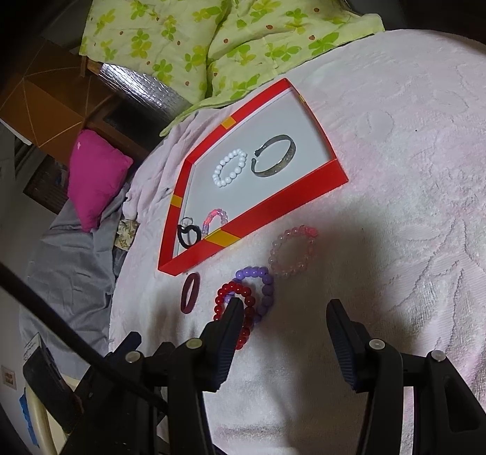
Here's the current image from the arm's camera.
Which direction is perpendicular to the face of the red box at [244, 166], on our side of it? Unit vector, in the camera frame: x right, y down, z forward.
(-0.68, -0.41, -0.61)
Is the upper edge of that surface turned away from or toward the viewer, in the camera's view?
Away from the viewer.
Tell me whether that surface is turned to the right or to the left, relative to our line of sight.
To the left.
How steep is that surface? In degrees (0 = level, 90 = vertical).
1°.
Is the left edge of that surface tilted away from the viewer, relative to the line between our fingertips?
Yes.
